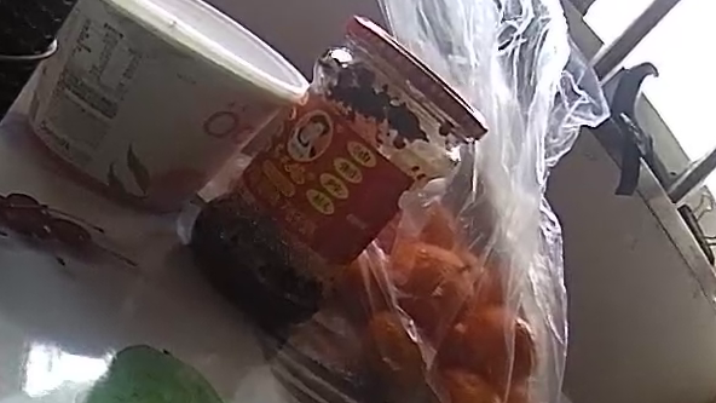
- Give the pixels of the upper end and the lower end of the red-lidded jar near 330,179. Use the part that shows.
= 432,69 and 226,294
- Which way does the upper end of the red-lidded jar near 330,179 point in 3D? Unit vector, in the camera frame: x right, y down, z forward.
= (0.68, -0.71, -0.21)
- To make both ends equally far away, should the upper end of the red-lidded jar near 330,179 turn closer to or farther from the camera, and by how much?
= Turn it 13 degrees farther from the camera
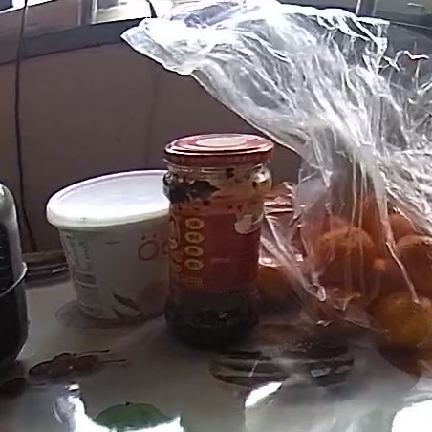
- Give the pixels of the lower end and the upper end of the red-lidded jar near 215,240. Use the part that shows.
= 211,348 and 225,133
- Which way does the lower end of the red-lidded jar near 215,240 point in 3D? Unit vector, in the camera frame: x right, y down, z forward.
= (-0.03, 0.95, 0.32)
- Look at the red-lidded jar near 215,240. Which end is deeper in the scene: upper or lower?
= Lower
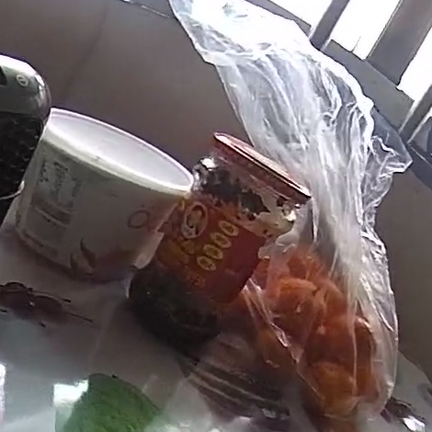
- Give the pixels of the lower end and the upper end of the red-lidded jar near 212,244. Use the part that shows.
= 159,337 and 262,152
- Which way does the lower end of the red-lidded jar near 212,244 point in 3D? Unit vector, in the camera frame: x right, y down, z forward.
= (-0.47, 0.85, 0.23)
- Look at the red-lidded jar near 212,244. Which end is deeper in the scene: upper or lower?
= Lower
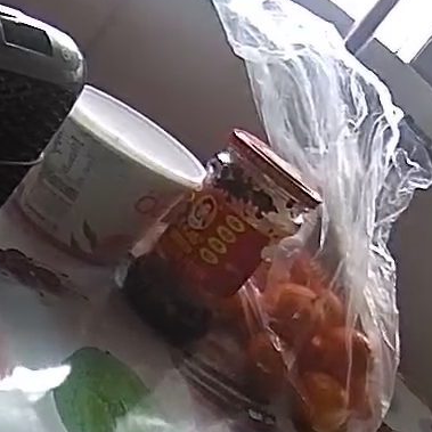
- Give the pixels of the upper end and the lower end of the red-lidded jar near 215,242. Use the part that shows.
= 280,159 and 149,326
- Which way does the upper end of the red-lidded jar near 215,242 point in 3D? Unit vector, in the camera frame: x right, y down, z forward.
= (0.60, -0.77, -0.23)
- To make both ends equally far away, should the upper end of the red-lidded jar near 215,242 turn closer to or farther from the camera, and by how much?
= Turn it 15 degrees farther from the camera
